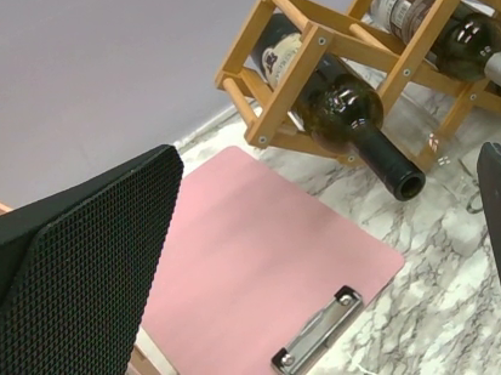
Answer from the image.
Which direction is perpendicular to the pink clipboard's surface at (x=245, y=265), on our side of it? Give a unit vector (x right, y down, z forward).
[-0.30, -0.68, -0.67]

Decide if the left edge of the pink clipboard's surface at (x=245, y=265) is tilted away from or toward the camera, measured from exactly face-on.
away from the camera

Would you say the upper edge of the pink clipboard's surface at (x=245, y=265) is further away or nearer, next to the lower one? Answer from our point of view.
further away

